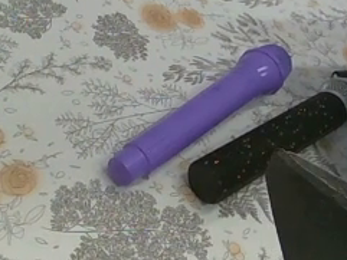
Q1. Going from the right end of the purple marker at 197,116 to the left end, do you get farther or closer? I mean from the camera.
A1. closer

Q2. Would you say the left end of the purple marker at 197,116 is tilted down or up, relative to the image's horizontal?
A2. down

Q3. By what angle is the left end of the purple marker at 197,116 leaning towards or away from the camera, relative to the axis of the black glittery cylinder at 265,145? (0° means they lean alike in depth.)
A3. 0 degrees

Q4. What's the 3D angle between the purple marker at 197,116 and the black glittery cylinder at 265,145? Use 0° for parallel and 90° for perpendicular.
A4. 7 degrees

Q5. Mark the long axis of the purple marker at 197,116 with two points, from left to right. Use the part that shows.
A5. 110,178 and 287,52

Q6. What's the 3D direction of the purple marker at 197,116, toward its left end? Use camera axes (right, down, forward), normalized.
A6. [-0.64, 0.45, -0.62]

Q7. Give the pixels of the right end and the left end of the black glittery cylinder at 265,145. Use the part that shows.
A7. 342,98 and 192,190

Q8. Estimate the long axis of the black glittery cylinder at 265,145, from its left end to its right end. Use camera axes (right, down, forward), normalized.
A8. [0.69, -0.35, 0.63]

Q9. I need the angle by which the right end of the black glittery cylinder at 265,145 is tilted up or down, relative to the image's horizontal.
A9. up by 32 degrees

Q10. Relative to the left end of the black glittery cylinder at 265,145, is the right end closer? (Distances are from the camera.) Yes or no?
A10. no

